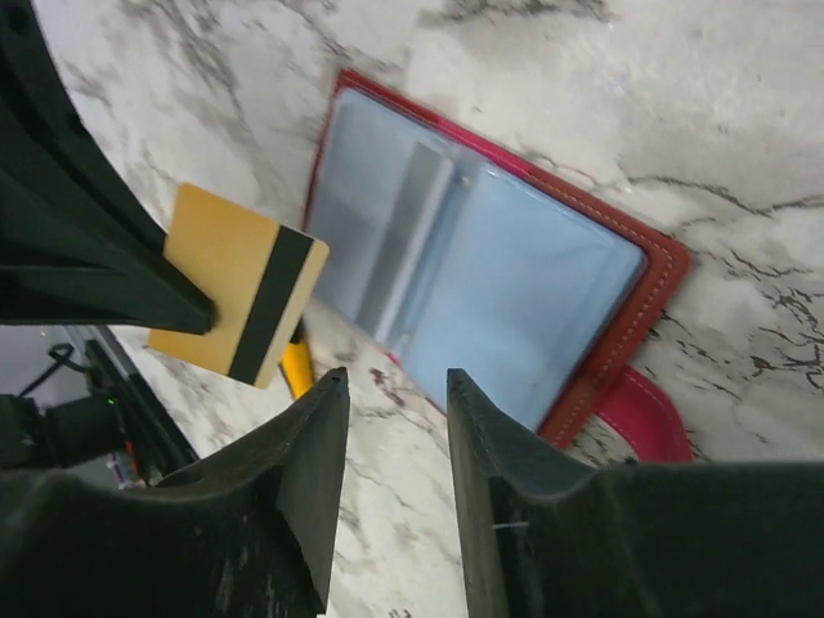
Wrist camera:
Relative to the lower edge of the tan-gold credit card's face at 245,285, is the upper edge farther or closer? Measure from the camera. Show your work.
Normal (right, down, forward): x=-0.05, y=0.56, z=-0.83
Result: Closer.

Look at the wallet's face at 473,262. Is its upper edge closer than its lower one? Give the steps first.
Normal (right, down, forward): x=-0.66, y=0.19, z=-0.72
Result: Yes.

